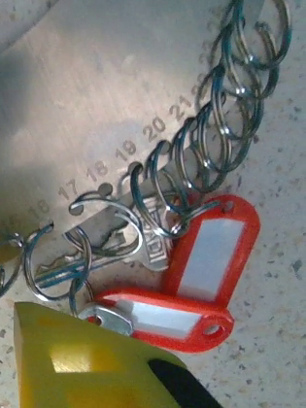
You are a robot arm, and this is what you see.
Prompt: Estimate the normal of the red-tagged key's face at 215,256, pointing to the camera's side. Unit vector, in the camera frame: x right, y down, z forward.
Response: (0.36, 0.28, -0.89)

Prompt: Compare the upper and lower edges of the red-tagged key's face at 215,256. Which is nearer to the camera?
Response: upper

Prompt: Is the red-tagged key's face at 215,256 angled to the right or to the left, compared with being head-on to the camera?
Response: right

